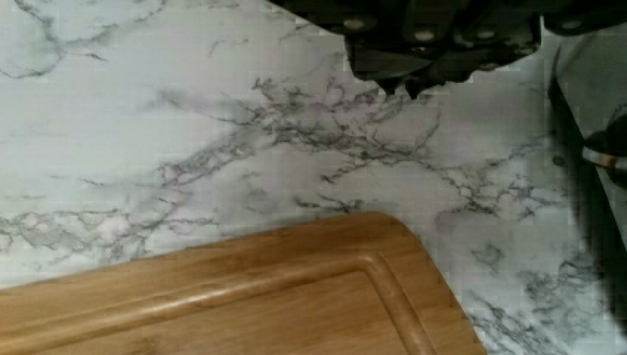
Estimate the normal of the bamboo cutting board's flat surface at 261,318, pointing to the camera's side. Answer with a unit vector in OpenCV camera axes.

[0.04, -0.45, -0.89]

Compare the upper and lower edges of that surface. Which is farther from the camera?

The upper edge.

